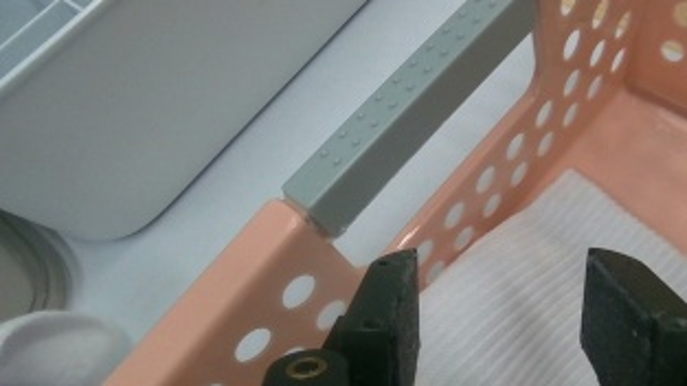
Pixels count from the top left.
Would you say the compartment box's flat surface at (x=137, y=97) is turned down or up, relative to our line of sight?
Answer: down
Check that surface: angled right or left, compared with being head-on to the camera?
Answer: right
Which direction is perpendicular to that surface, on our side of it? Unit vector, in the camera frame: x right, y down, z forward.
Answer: [0.71, 0.50, -0.49]
